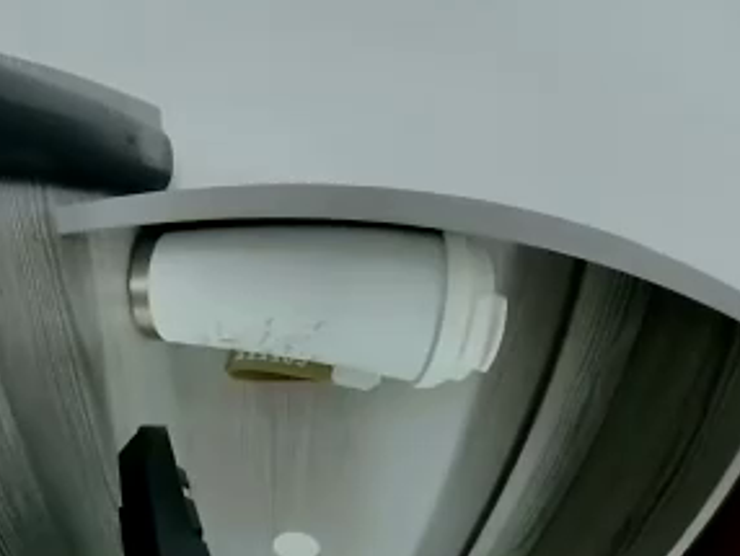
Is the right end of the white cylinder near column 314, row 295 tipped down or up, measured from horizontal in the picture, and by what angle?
6° down
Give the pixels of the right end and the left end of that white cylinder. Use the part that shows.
column 503, row 325 and column 133, row 288
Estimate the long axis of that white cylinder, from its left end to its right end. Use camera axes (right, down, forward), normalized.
x=0.99, y=0.12, z=0.00
